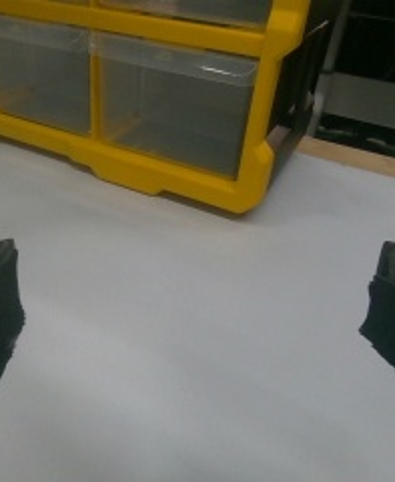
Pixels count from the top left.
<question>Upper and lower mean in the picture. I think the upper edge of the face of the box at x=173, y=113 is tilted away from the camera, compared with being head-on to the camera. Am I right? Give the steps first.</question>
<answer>Normal (right, down, forward): x=-0.42, y=0.50, z=-0.76
Result: No</answer>
